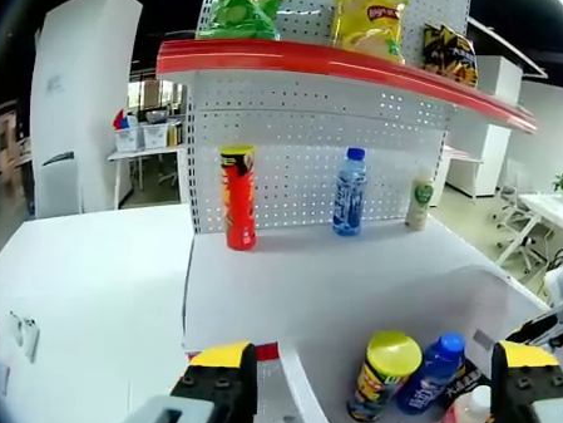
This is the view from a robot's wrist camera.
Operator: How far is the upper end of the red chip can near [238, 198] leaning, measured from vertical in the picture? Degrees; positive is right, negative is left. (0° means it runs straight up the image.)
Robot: -3
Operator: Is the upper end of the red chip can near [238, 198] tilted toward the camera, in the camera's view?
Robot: Yep
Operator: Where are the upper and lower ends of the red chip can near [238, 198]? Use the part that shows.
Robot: [237, 146] and [243, 249]
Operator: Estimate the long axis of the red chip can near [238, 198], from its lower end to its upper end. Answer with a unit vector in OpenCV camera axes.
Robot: x=-0.01, y=-0.92, z=-0.40
